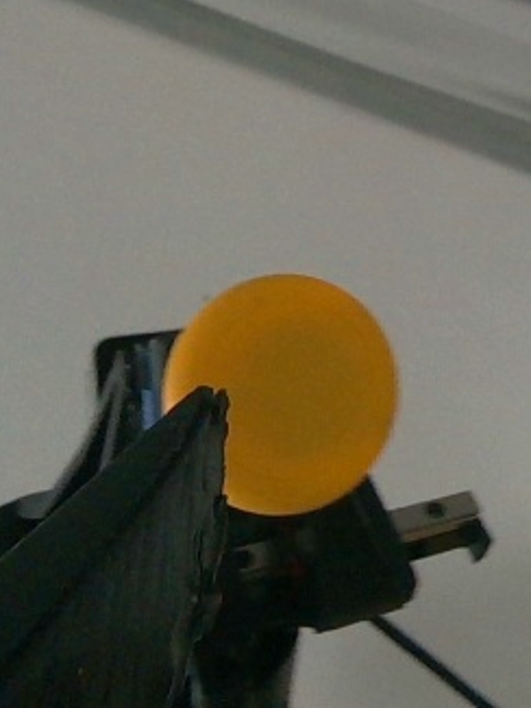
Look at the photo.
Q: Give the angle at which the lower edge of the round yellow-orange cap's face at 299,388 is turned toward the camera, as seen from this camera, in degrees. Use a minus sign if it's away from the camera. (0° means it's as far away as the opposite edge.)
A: 3
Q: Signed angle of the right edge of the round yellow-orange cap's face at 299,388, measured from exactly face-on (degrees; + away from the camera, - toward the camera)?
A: 5
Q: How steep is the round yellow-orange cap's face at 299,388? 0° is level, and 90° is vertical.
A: 87°
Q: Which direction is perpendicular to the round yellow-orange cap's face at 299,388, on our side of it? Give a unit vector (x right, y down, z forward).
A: [0.04, -0.09, -1.00]
